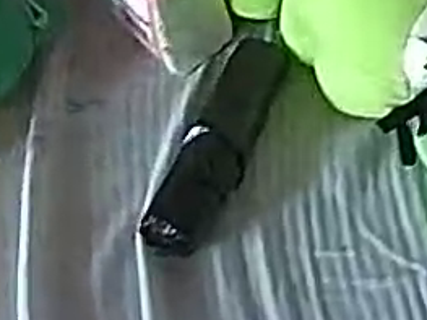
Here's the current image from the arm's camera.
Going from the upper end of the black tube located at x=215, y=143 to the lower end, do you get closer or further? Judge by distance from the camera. closer
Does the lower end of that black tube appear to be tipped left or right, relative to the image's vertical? left
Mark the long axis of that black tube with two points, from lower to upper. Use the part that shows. x=161, y=257 and x=268, y=29
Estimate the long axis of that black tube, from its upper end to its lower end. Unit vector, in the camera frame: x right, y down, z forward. (-0.35, 0.77, -0.53)
